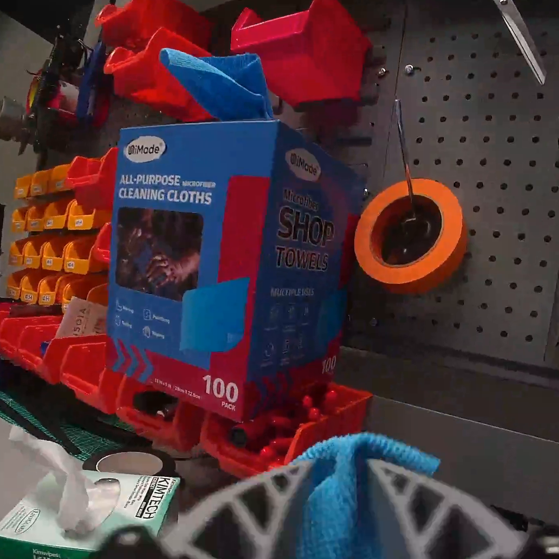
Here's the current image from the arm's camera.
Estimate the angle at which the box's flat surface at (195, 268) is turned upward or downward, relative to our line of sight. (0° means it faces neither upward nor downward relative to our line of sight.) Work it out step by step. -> Normal (right, down, forward): [-0.53, -0.02, -0.85]
Result: Up by 2 degrees
